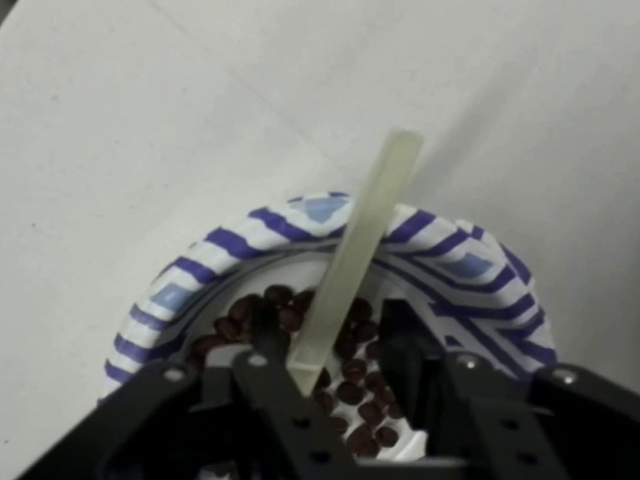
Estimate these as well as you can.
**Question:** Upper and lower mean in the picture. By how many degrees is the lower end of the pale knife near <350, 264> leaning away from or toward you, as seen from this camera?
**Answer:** away from me by 27 deg

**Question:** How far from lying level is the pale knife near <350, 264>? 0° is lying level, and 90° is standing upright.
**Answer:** 17 deg

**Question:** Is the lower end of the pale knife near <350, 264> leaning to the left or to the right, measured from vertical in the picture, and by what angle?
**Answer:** to the left by 24 deg

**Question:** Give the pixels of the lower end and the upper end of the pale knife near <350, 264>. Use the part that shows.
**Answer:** <293, 391> and <409, 130>

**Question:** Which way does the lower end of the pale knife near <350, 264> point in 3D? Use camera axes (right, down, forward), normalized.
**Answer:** x=-0.33, y=0.85, z=0.40

